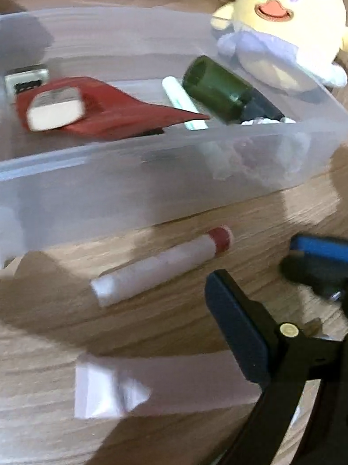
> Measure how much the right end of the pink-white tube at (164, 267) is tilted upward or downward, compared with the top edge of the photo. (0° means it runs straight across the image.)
Up by 24°
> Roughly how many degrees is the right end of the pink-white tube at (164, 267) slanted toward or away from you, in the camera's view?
Away by 24°
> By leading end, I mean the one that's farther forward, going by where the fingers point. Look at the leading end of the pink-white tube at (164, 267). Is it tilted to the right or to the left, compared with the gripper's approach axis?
Right
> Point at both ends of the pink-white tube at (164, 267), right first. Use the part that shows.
(232, 234) and (94, 295)
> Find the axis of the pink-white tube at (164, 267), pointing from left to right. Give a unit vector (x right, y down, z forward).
[0.83, -0.34, 0.44]
